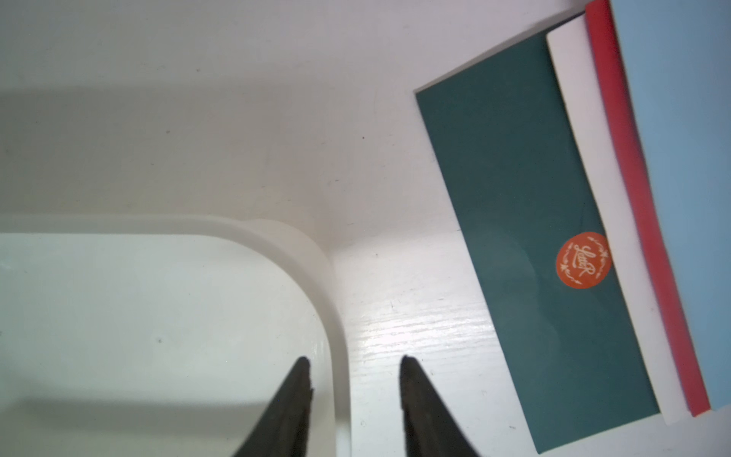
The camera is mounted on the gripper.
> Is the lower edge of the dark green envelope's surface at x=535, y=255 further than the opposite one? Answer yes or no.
yes
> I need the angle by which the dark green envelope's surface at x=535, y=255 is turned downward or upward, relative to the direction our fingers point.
17 deg upward
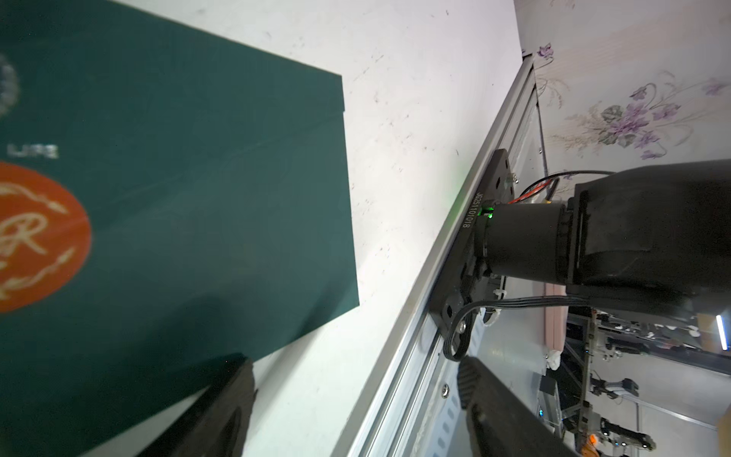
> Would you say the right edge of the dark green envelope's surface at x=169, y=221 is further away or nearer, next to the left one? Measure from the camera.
further away
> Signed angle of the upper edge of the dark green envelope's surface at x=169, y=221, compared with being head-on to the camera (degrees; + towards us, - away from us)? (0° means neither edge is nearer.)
2
